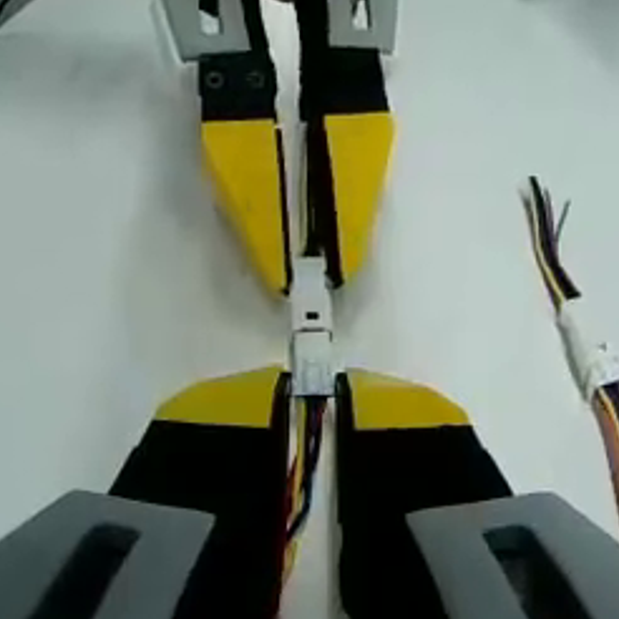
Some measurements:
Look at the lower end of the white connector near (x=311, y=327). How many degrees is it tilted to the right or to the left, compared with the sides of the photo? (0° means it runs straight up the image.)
right by 2 deg
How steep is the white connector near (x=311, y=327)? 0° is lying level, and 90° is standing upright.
1 deg
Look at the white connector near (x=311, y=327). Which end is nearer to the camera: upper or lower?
lower
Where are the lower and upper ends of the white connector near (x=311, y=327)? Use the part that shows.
(x=314, y=397) and (x=308, y=257)
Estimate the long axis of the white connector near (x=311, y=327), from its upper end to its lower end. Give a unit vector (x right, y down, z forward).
x=0.03, y=0.77, z=-0.64
